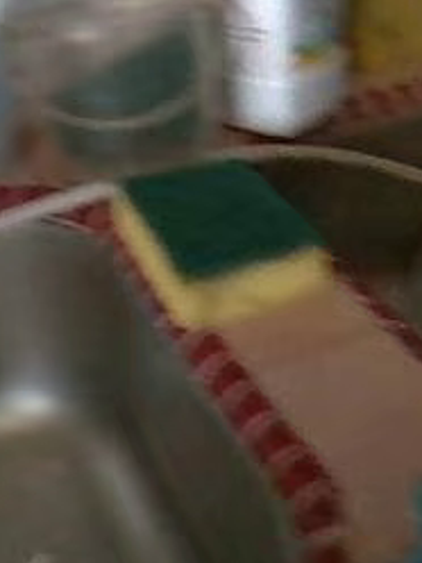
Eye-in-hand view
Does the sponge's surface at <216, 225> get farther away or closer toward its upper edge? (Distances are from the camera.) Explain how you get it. Normal (right, down, forward): [-0.02, -0.78, -0.62]
Result: farther away
